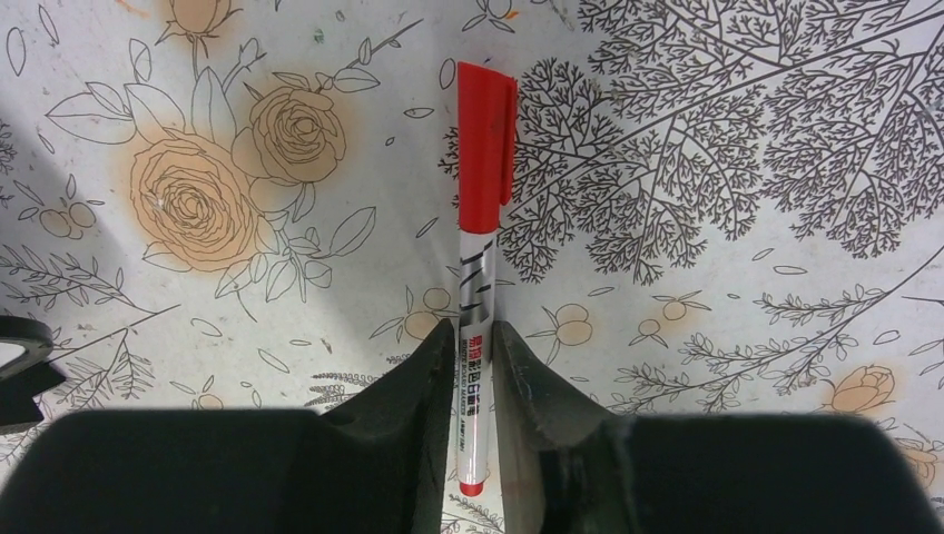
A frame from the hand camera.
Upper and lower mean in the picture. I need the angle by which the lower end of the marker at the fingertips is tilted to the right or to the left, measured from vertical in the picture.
2 deg left
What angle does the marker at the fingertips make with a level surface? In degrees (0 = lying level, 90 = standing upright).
0 deg
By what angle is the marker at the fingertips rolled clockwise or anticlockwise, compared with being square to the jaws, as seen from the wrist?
3 deg clockwise
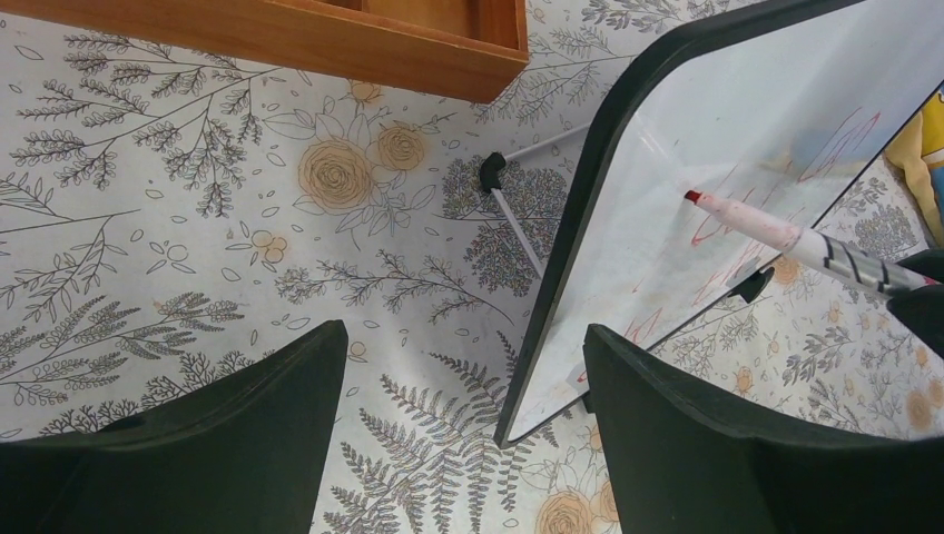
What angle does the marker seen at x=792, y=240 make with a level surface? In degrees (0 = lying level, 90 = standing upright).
32 deg
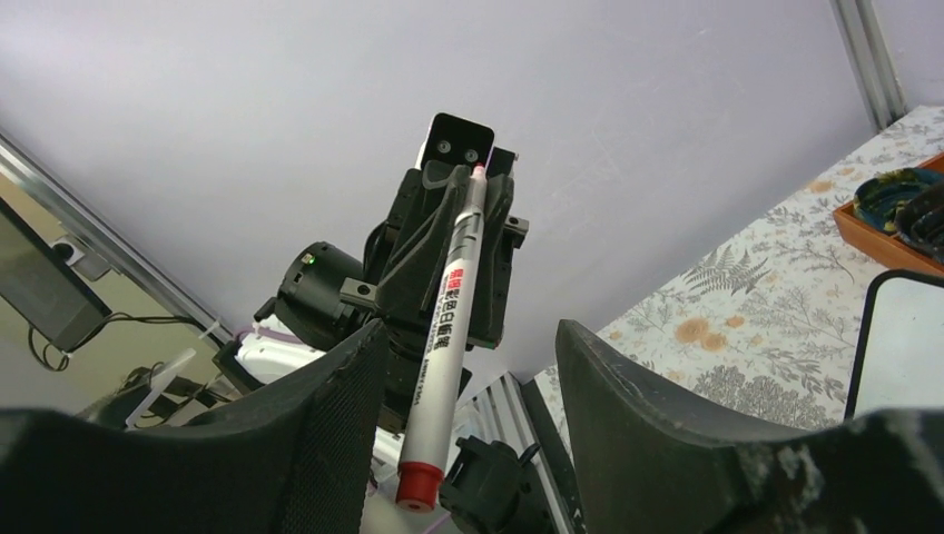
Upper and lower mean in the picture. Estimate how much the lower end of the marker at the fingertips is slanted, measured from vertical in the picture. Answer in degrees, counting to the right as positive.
-12
